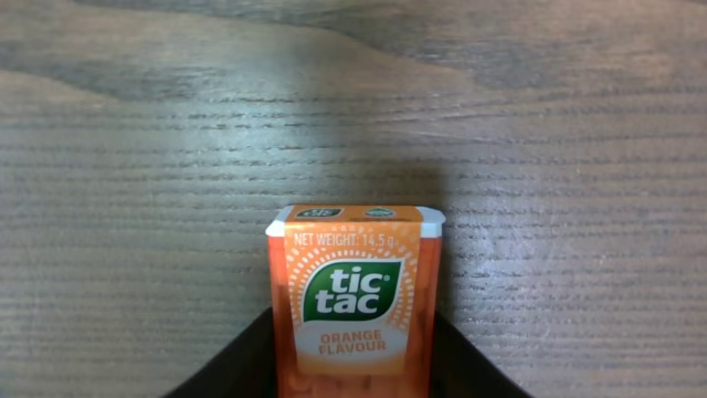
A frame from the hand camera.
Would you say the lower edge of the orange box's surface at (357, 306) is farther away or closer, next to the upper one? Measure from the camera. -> Farther away
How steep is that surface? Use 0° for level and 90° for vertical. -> 2°
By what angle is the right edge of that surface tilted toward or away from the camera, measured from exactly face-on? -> 1° away from the camera
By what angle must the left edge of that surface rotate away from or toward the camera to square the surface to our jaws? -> Turn it 3° away from the camera
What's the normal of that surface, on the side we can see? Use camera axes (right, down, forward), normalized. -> x=0.00, y=0.18, z=-0.98
